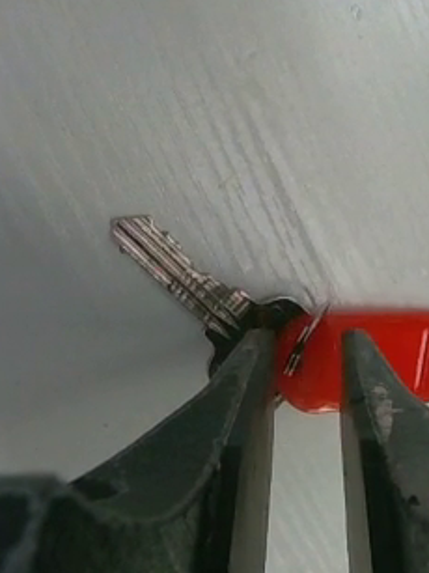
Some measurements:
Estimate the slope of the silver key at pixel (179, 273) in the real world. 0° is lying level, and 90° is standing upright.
1 degree
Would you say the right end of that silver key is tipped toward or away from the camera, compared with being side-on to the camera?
away
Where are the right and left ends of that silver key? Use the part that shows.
(241, 329) and (116, 217)
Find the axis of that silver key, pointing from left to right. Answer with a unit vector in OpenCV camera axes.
(0.70, 0.63, 0.34)
